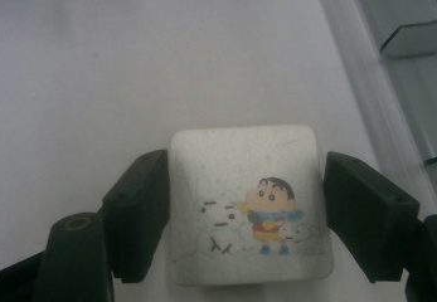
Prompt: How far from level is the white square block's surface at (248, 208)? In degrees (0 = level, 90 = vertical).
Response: 4°

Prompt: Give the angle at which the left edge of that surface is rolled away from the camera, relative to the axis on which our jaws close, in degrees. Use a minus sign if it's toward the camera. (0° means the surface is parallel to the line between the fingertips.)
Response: 0

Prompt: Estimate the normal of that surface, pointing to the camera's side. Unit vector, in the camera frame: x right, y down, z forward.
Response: [-0.01, -0.25, -0.97]

